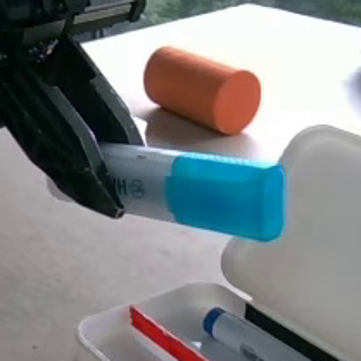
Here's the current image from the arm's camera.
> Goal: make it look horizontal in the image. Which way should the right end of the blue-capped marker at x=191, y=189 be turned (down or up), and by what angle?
turn it up by 13°
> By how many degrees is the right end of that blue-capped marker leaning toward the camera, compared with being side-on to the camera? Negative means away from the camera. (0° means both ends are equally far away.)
29
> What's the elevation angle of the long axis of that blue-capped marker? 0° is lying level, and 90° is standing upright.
3°
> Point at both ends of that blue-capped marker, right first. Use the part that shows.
x=288, y=212 and x=96, y=167
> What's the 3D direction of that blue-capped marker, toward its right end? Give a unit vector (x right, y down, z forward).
(0.84, 0.20, -0.50)
